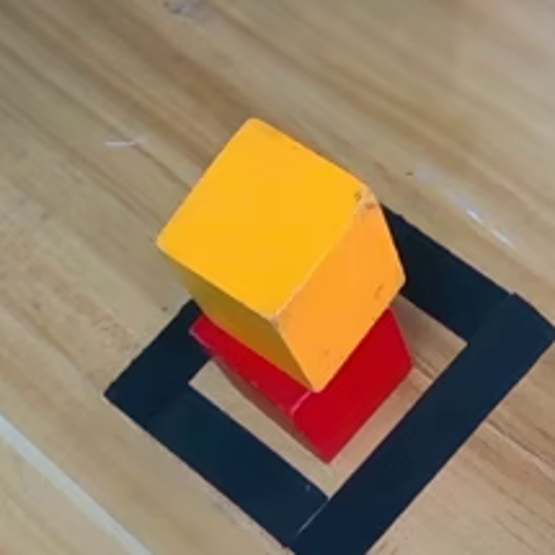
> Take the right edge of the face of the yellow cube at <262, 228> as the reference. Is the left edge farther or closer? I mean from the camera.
farther
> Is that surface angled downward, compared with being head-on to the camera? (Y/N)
N
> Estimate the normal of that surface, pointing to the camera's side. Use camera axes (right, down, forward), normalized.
x=-0.30, y=-0.47, z=-0.83
